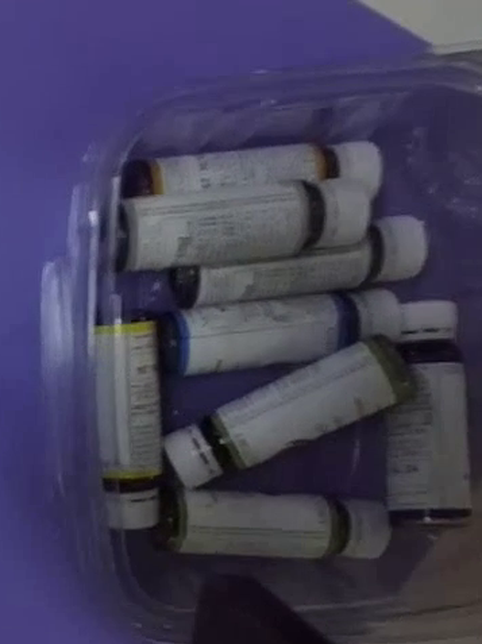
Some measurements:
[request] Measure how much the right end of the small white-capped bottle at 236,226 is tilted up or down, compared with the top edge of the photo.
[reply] up by 6 degrees
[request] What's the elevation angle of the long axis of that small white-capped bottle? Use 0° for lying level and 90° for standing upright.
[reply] 1 degree
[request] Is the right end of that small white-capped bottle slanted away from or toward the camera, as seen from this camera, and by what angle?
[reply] away by 22 degrees
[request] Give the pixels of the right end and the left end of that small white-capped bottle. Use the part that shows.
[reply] 370,212 and 114,240
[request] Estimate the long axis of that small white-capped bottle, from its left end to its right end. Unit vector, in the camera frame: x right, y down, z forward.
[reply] x=0.93, y=-0.07, z=0.37
